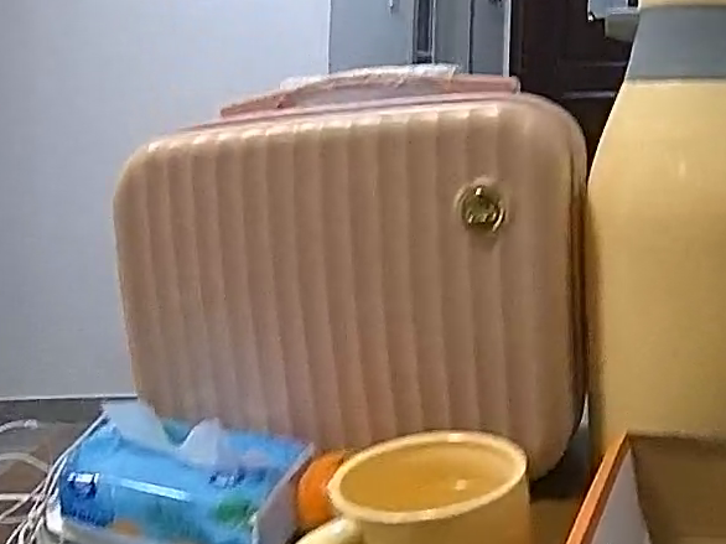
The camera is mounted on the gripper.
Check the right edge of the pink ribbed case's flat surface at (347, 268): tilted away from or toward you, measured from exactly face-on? toward
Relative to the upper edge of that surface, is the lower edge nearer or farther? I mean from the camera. farther
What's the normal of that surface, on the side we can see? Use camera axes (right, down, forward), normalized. (-0.32, 0.19, -0.93)
